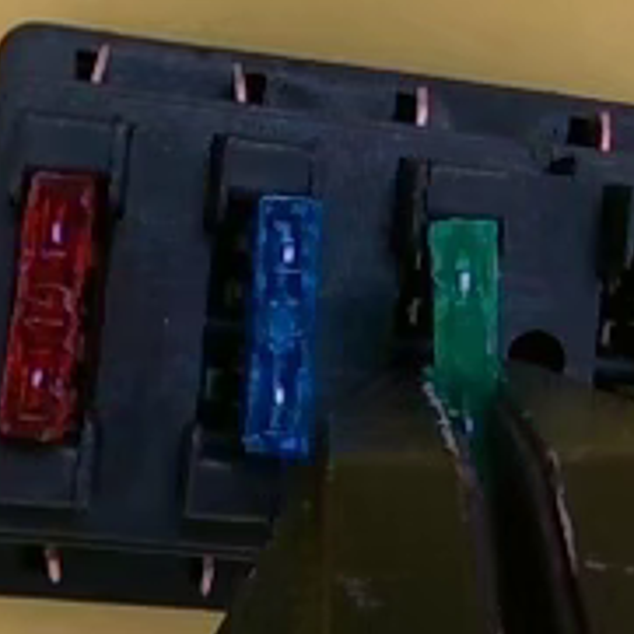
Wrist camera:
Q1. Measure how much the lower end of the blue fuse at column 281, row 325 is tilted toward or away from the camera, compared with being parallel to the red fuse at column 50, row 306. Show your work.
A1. Ends: lower column 273, row 455; upper column 289, row 196
Axis, upper to lower (right, down, forward): x=-0.06, y=1.00, z=-0.02
Other ends: lower column 34, row 441; upper column 66, row 172
Other axis, upper to lower: x=-0.11, y=0.99, z=-0.06
Result: 2° away from the camera

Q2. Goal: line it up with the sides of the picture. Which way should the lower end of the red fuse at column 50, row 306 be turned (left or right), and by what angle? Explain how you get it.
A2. Ends: lower column 34, row 441; upper column 66, row 172
Result: turn it 7° right

